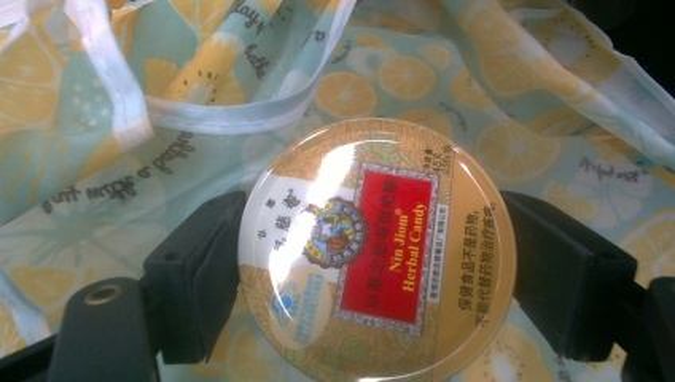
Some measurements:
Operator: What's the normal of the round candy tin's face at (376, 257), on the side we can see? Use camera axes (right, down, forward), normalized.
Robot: (0.00, -0.31, -0.95)
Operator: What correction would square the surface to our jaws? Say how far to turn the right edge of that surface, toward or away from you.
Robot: 0°
